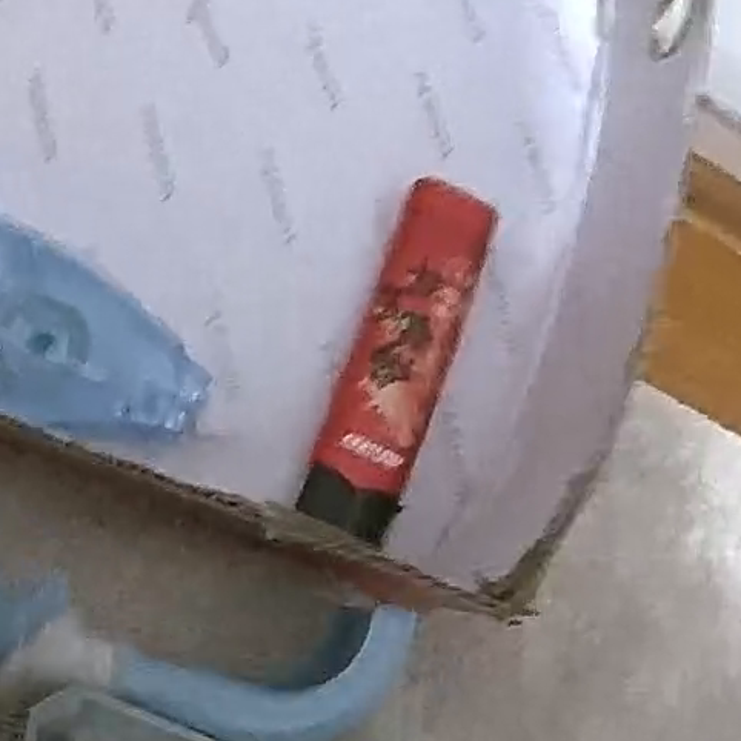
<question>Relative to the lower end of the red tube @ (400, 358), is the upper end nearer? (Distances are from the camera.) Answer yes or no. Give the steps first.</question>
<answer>Ends: upper (455, 185); lower (338, 531)
Axis, lower to upper (right, down, forward): [0.33, -0.91, 0.26]
Result: No</answer>
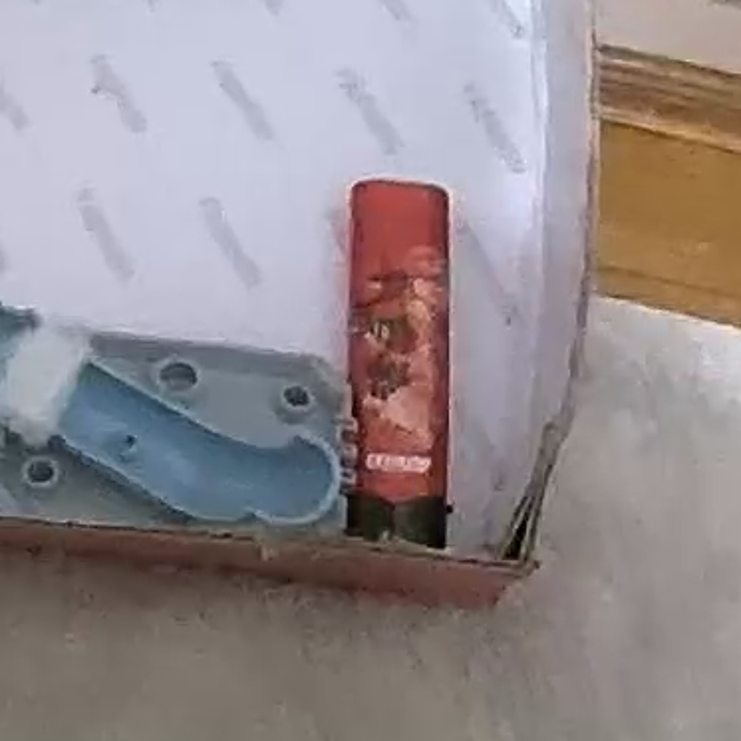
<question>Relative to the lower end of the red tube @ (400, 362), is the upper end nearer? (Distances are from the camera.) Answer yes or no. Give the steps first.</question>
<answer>Ends: upper (395, 180); lower (400, 545)
Axis, lower to upper (right, down, forward): [0.01, -0.96, 0.27]
Result: No</answer>
